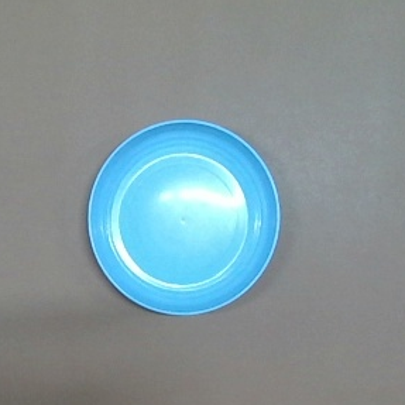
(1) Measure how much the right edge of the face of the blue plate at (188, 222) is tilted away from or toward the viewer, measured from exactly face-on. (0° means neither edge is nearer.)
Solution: away by 2°
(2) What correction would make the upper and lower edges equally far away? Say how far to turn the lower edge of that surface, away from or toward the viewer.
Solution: turn it away from the viewer by 2°
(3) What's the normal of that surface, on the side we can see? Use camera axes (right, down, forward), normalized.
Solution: [0.06, -0.06, -1.00]
